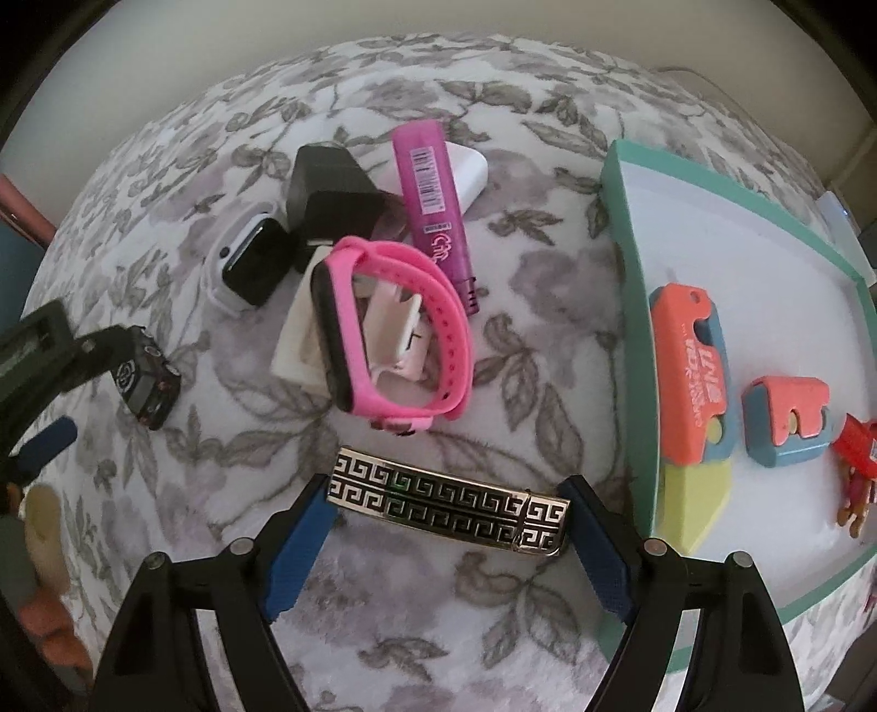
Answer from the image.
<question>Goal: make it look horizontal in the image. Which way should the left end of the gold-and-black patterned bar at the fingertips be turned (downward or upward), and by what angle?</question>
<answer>Turn it downward by 15 degrees</answer>
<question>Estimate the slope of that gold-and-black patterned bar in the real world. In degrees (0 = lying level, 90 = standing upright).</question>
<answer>1 degree</answer>
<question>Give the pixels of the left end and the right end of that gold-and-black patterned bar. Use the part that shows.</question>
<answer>(331,471) and (566,533)</answer>
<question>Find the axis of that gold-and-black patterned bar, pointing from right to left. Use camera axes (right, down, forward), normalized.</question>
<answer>(-0.96, -0.22, 0.17)</answer>
